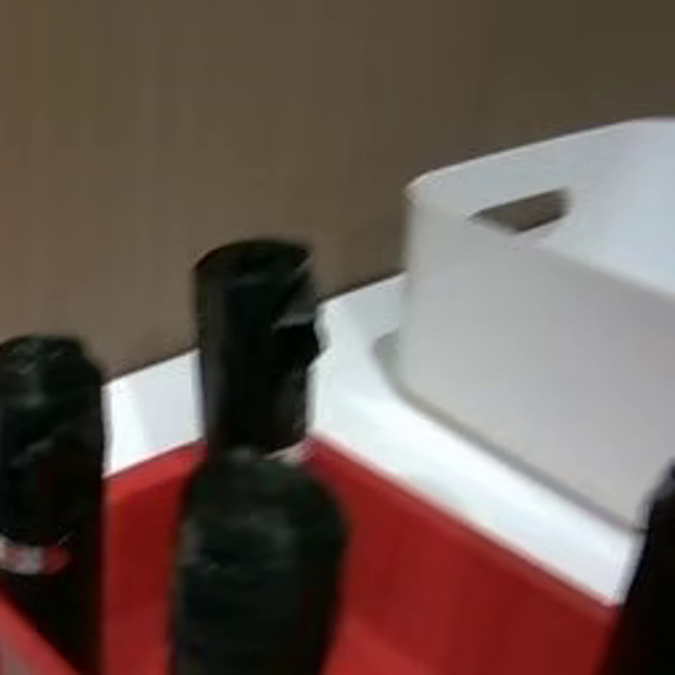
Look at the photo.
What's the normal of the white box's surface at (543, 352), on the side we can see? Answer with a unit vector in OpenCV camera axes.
[-0.73, 0.32, -0.60]

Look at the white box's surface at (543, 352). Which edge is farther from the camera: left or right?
Left

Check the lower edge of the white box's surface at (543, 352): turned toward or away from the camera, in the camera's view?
Away

